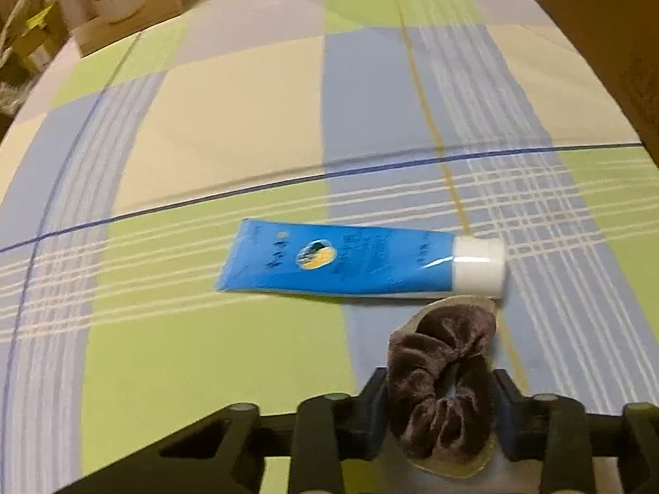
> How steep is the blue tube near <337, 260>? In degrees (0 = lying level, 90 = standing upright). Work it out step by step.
Ends: right <457, 269>; left <218, 251>
Axis, left to right (right, down, forward): [0.89, 0.06, -0.45]
Up: [-0.14, -0.56, -0.82]
Result: 12°.
